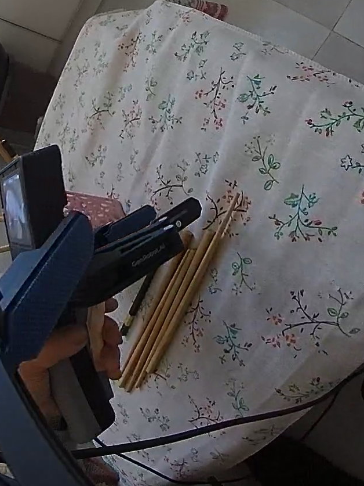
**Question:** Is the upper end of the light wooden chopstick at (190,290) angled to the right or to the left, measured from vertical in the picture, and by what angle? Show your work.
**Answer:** Ends: upper (239,193); lower (140,383)
Result: Right by 27°

